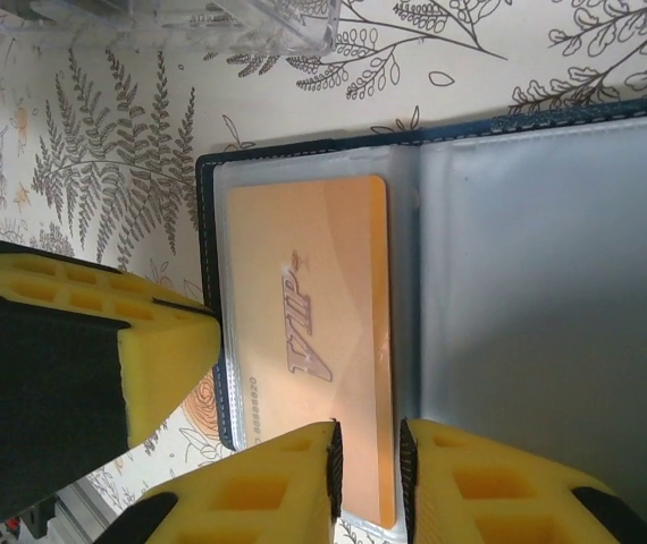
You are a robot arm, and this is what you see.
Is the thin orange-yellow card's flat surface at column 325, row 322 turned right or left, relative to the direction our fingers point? left
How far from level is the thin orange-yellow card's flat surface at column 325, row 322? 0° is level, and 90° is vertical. 1°
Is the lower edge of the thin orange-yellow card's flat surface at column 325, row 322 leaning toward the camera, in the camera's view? no
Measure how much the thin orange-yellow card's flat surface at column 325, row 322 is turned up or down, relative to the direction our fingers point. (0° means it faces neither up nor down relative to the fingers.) 16° up
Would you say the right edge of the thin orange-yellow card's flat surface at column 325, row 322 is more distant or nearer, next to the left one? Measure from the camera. nearer
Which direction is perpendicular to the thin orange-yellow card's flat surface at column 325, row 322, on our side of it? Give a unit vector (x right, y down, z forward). [-0.67, 0.14, -0.73]
